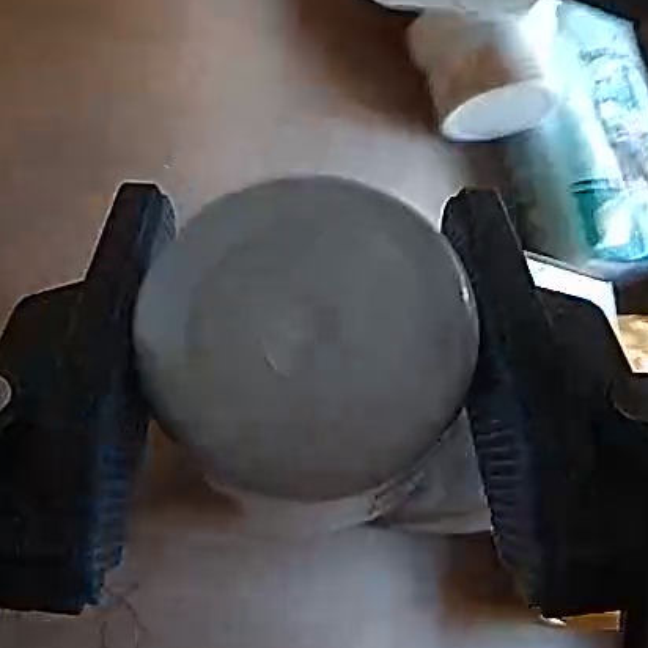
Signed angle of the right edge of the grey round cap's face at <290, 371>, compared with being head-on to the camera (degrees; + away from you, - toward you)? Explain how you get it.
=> Normal (right, down, forward): [0.03, -0.01, -1.00]
Result: 0
